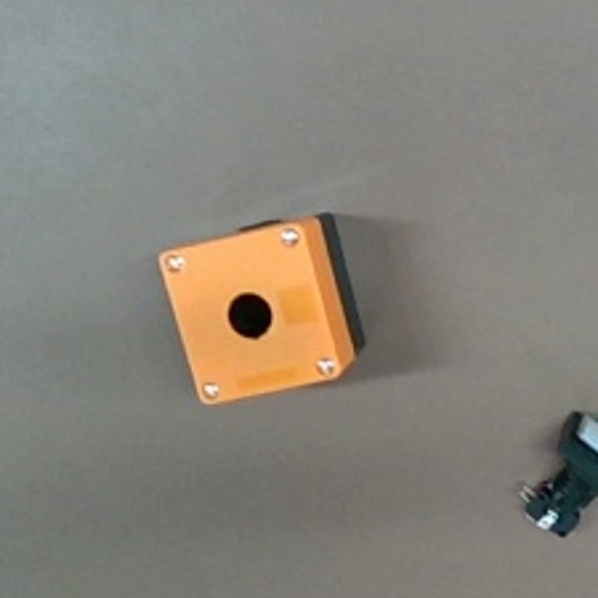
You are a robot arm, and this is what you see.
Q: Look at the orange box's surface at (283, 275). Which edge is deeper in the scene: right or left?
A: Left
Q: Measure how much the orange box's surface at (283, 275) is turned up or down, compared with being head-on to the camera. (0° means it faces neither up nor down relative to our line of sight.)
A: 8° down
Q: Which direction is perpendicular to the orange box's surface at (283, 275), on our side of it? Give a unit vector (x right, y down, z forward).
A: [-0.27, 0.16, -0.95]
